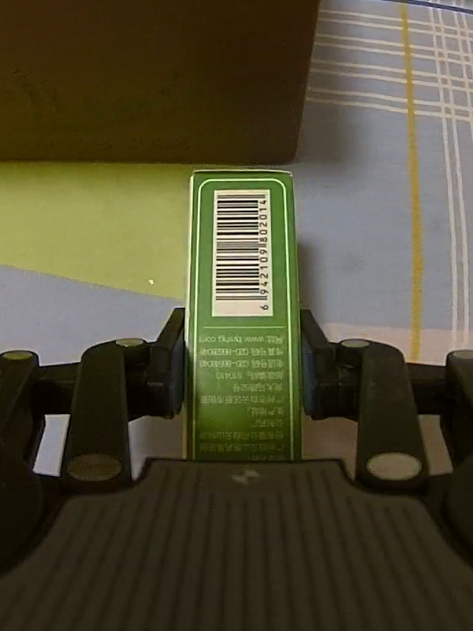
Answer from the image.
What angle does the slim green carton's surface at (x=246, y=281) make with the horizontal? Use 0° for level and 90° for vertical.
3°
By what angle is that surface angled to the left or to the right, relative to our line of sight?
0°
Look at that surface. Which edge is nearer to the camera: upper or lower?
Lower
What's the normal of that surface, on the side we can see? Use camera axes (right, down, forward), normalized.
(-0.02, -0.22, -0.97)
